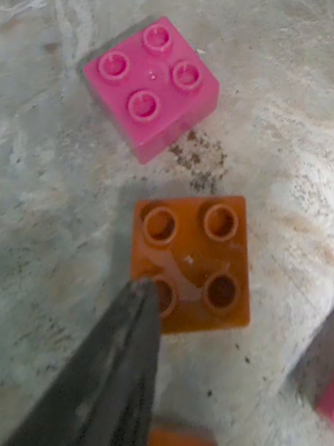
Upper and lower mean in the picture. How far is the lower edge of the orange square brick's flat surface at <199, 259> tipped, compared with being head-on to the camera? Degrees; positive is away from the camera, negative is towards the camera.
-5
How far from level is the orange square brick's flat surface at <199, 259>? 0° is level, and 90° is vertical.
1°
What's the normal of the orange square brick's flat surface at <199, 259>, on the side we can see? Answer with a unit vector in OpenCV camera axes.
x=-0.02, y=-0.15, z=-0.99
